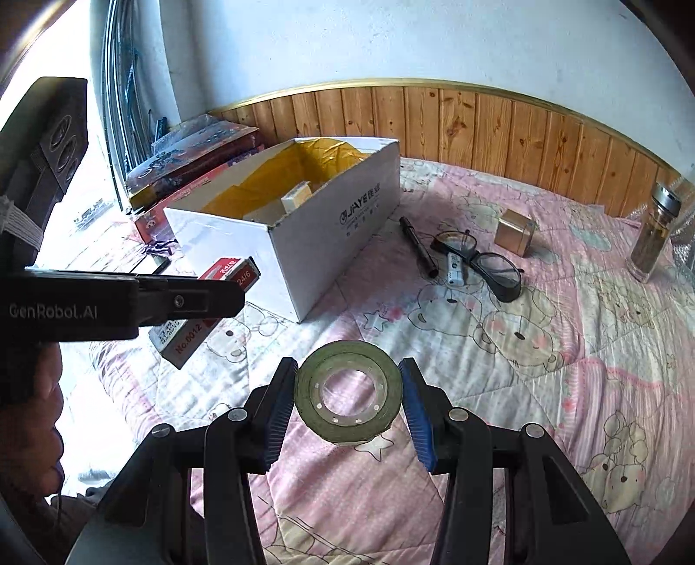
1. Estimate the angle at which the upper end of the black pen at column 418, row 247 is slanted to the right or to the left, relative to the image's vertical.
left by 30 degrees
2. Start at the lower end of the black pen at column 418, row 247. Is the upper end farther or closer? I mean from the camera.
farther
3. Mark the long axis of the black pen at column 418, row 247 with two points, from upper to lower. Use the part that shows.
column 400, row 217 and column 435, row 277
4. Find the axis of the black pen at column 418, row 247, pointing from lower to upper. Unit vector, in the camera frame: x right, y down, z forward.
(-0.13, -0.66, 0.74)
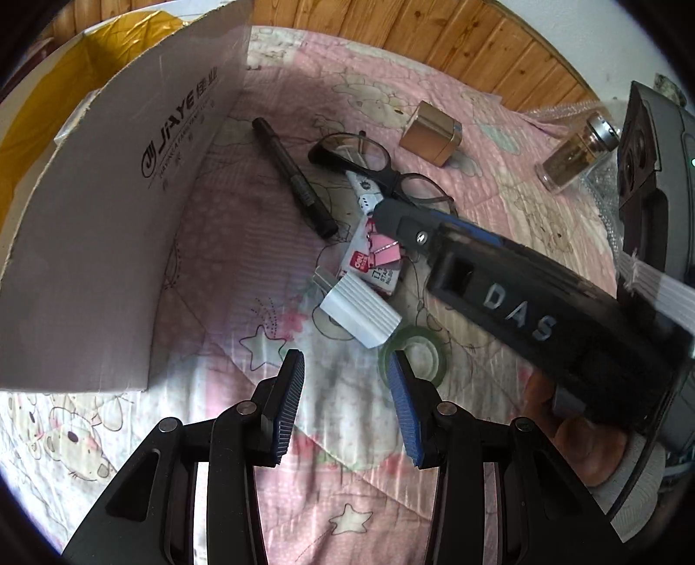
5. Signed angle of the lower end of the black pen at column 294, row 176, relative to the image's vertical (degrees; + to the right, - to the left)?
33
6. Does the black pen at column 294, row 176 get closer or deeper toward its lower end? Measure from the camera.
closer
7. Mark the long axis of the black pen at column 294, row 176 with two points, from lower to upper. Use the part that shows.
column 331, row 236 and column 256, row 118
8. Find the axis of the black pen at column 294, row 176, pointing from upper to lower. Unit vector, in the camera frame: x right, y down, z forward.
(0.51, 0.85, -0.15)
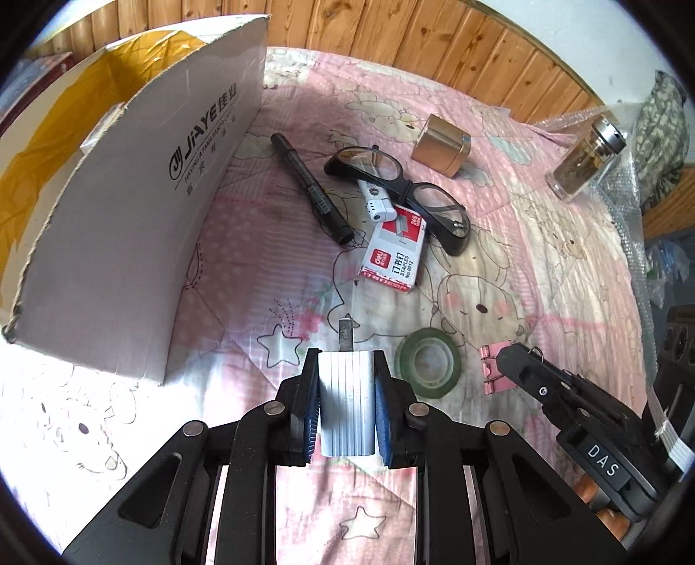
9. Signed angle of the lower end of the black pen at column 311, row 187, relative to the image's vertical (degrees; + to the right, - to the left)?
34
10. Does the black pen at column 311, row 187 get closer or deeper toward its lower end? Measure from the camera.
closer
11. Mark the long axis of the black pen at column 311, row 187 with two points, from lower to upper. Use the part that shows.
column 347, row 242 and column 274, row 133
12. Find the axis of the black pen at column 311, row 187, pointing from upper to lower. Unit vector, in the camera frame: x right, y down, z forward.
(0.50, 0.83, -0.26)
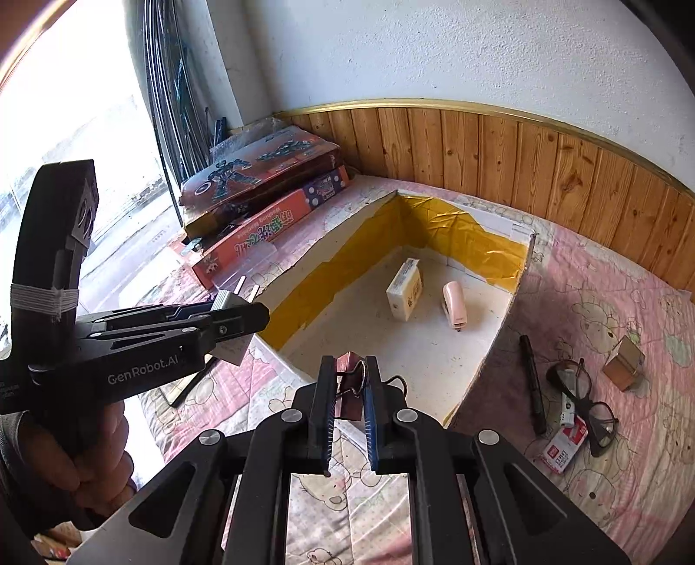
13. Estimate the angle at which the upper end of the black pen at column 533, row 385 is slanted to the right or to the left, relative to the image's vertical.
left by 11 degrees
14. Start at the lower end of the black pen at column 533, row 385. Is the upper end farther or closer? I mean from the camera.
farther
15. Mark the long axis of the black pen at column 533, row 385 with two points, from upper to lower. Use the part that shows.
column 521, row 335 and column 541, row 436
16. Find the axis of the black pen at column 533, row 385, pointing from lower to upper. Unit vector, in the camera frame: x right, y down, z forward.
(0.14, -0.69, 0.71)
